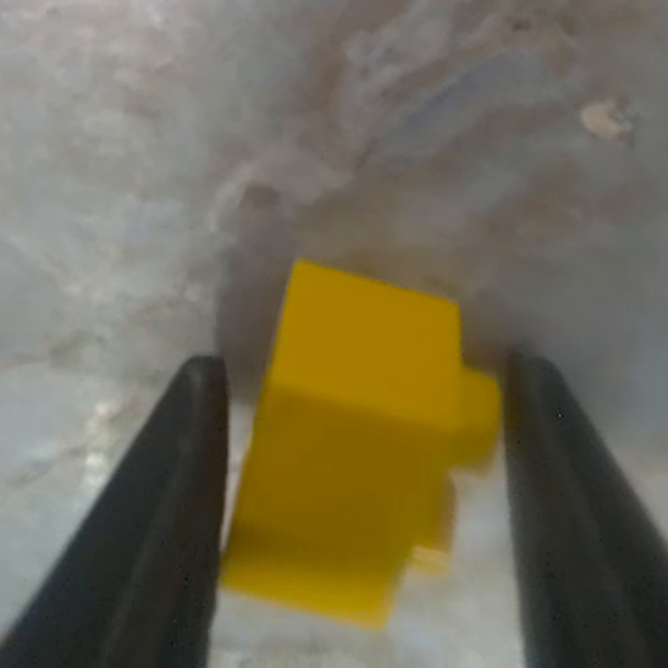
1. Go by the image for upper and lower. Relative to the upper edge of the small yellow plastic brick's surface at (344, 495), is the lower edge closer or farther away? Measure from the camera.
farther away
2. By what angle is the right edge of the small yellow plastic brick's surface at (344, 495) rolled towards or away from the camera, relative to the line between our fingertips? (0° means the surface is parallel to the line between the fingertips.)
5° towards
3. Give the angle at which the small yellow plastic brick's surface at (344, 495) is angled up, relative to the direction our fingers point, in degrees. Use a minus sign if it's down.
12
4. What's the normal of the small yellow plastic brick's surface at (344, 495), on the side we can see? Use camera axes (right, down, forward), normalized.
x=-0.12, y=0.63, z=-0.76
